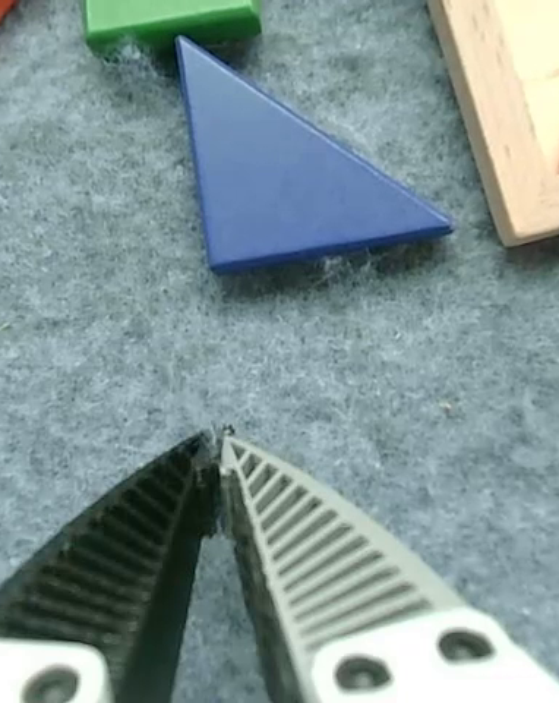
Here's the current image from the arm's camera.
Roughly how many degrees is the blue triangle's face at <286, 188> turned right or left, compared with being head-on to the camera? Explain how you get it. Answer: Normal (right, down, forward): [-0.05, -0.06, -1.00]
Result: 3 degrees left
